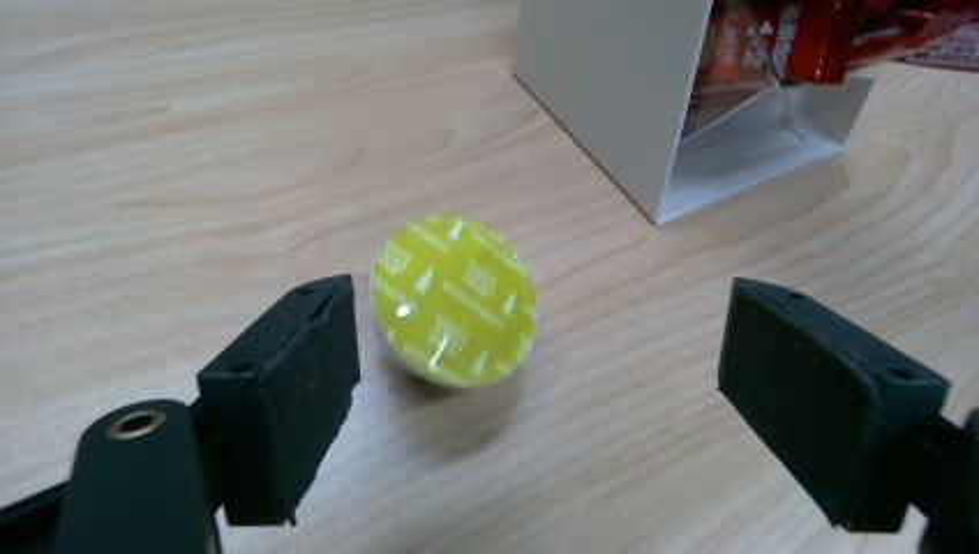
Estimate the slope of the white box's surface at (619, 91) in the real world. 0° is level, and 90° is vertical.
90°.
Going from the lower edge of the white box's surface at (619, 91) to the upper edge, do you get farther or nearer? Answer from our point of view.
Nearer.
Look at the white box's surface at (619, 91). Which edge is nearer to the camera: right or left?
The right edge.
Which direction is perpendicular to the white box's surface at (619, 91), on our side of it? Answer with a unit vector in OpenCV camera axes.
(-0.87, 0.34, -0.36)
